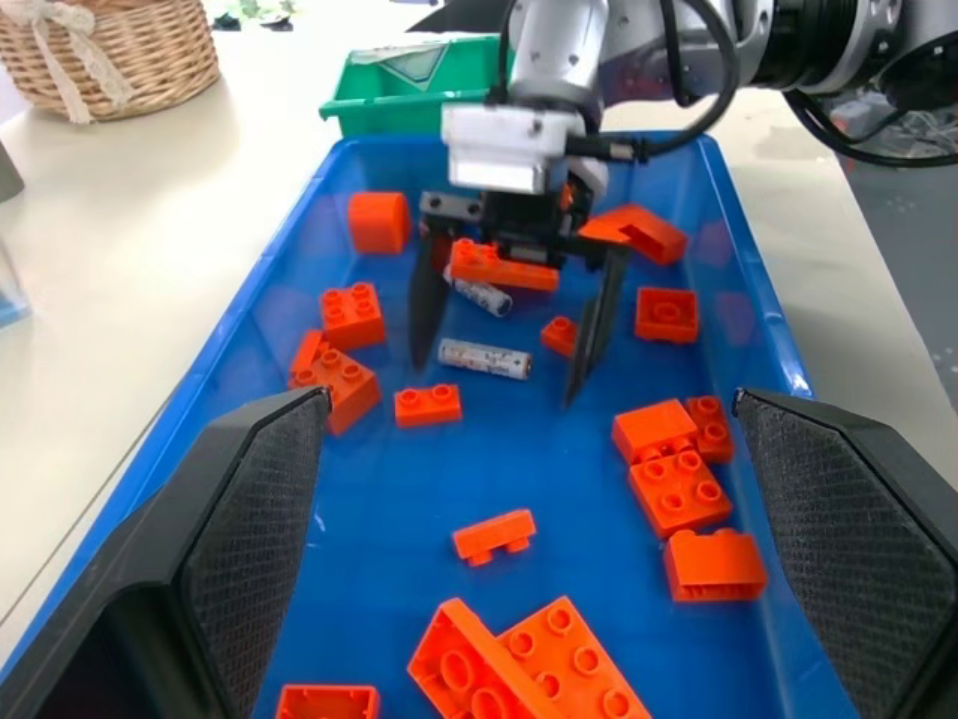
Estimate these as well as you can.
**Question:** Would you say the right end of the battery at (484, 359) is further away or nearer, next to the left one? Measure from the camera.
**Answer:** Nearer.

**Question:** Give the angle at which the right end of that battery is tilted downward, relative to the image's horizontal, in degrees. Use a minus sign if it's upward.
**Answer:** 11

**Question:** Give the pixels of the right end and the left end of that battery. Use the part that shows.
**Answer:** (530, 368) and (438, 350)

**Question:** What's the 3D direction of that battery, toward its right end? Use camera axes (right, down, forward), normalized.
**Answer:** [0.95, 0.19, -0.26]

